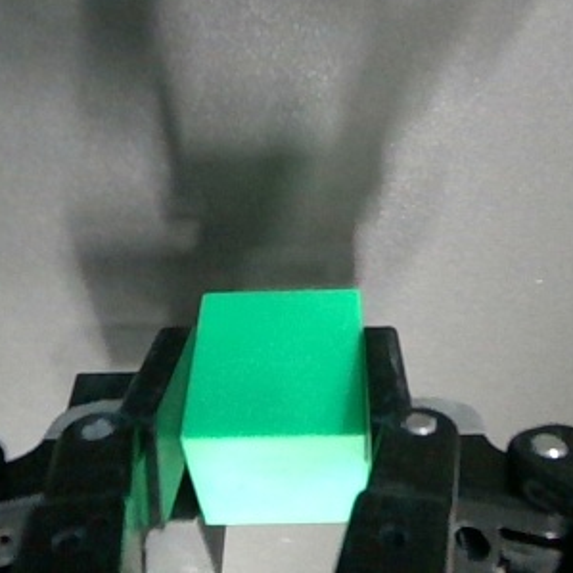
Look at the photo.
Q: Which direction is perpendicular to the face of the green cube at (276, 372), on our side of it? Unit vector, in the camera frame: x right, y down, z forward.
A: [-0.05, -0.64, -0.77]
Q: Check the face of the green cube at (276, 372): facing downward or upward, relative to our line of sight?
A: up
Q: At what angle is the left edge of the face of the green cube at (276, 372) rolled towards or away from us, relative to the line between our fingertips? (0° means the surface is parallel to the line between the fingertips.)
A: 0°
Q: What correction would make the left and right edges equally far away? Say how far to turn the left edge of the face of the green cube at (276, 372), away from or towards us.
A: turn it 4° towards us
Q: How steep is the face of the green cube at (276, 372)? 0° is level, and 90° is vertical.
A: 89°
